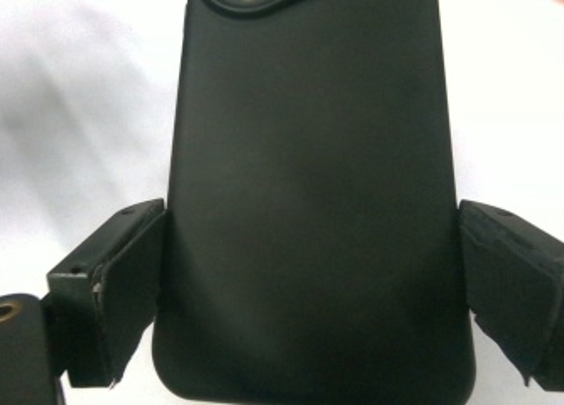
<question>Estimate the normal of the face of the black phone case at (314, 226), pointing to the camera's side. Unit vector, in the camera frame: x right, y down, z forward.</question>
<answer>[-0.03, -0.16, -0.99]</answer>
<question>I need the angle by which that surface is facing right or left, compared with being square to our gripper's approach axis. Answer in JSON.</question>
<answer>{"direction": "left", "degrees": 4}</answer>
